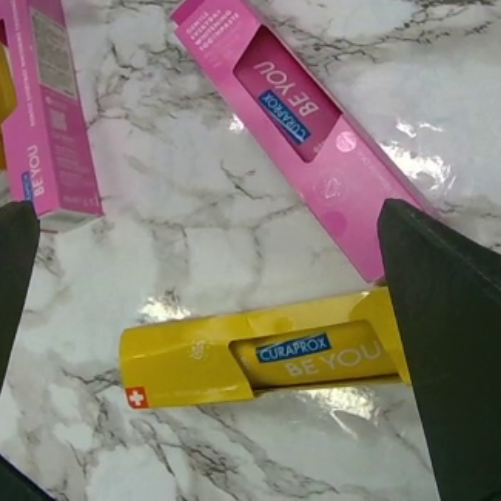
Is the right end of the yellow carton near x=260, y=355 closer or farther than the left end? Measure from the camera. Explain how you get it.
Ends: right x=399, y=332; left x=121, y=376
Axis, left to right (right, down, forward): [0.94, -0.20, -0.28]
Result: Closer
